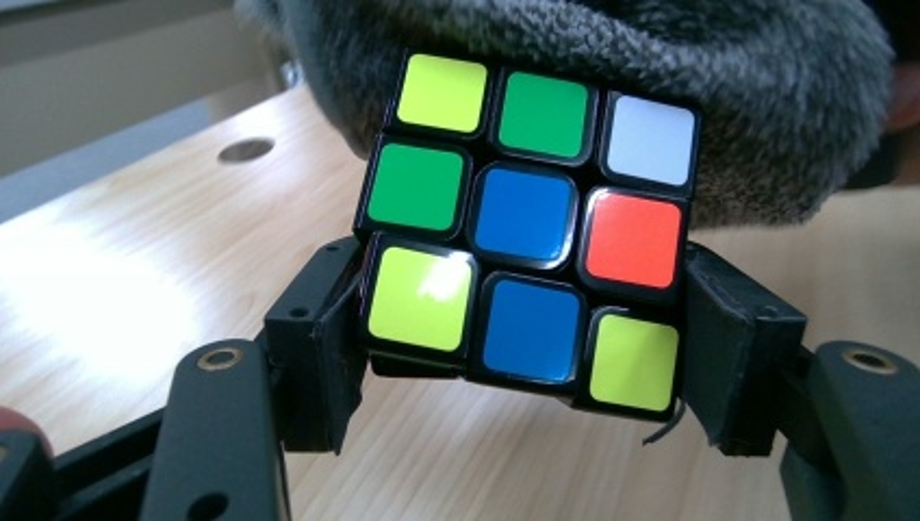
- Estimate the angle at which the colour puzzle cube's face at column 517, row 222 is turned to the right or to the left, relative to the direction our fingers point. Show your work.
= Normal (right, down, forward): x=0.02, y=-0.12, z=-0.99
Fingers: x=0.00, y=-0.30, z=0.95
Result: 1° right
